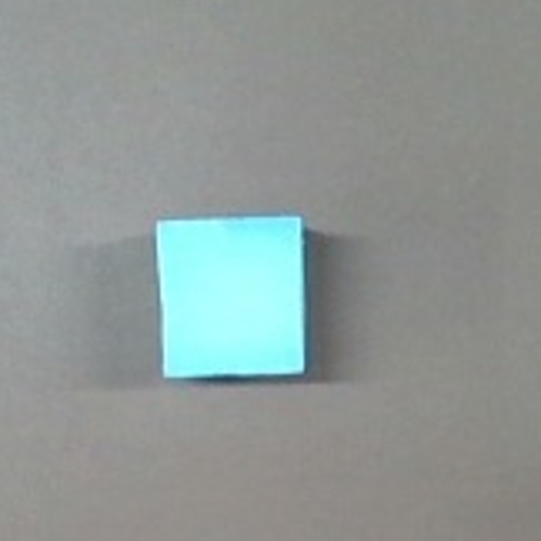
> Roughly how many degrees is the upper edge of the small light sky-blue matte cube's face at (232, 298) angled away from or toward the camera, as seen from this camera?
3 degrees toward the camera
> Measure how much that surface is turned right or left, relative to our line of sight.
1 degree right
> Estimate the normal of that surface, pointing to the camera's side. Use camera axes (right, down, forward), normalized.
x=0.04, y=0.04, z=-1.00
